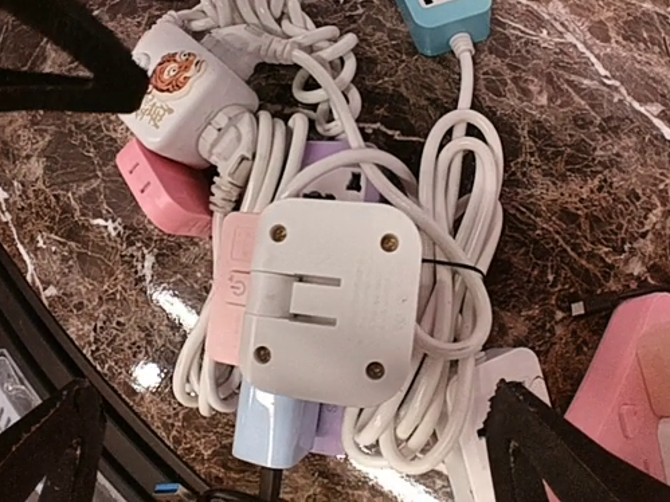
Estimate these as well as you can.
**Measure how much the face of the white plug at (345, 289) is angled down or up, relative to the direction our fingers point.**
41 degrees up.

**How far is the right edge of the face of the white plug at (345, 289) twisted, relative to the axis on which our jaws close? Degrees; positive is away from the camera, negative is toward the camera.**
-14

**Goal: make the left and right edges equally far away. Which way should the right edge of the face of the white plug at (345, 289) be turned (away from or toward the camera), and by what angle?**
Turn it 9 degrees away from the camera.

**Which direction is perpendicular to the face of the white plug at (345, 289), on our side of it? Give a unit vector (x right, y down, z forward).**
[-0.18, -0.12, -0.98]

